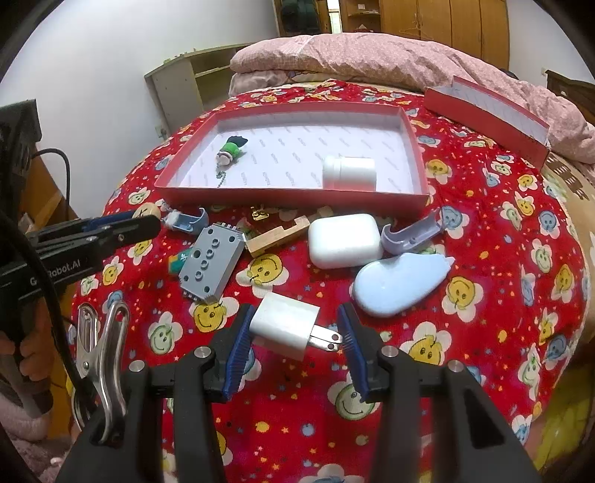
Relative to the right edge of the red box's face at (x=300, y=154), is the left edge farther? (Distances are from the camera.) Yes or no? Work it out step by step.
Normal (right, down, forward): [-0.15, -0.53, -0.83]
Result: yes
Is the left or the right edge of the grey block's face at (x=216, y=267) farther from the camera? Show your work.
Normal (right, down, forward): [-0.13, -0.42, -0.90]
Result: the left edge
